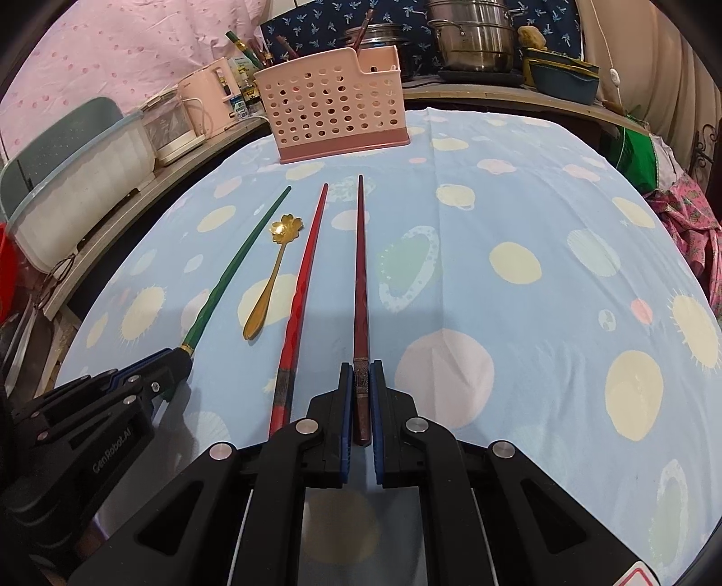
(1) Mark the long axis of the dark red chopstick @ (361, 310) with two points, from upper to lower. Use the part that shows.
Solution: (360, 175) and (362, 446)
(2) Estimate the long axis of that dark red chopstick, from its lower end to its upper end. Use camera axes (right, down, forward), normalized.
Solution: (0.00, -0.71, 0.70)
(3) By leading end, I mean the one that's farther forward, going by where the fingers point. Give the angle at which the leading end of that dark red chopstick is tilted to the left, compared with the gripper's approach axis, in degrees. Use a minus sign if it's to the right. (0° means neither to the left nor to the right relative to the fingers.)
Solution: 1
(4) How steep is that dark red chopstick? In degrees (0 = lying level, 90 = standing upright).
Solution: 2°
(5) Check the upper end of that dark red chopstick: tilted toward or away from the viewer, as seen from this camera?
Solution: Away from the viewer
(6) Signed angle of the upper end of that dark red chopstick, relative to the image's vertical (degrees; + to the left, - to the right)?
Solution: 0
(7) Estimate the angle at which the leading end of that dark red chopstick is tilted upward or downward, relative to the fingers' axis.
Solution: 32° upward
